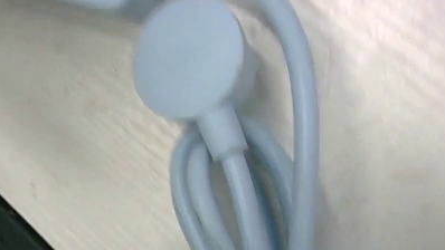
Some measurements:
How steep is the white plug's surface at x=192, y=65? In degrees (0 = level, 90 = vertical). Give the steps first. Normal (right, down, forward): [-0.33, -0.12, -0.94]
Up: [-0.29, -0.06, -0.95]
Result: 4°
